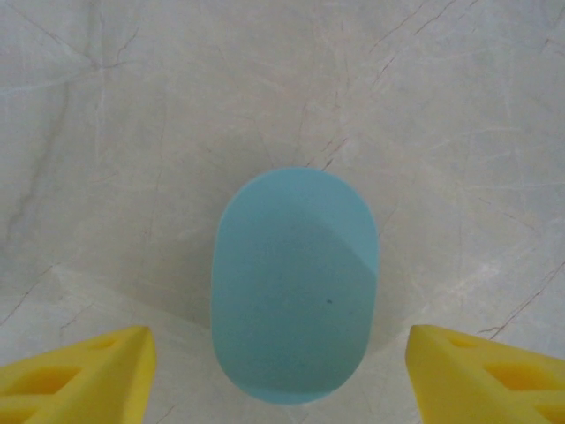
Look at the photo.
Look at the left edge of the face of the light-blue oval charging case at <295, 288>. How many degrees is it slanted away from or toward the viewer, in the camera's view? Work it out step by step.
Normal (right, down, forward): x=0.04, y=0.08, z=-1.00
Result: toward by 4°

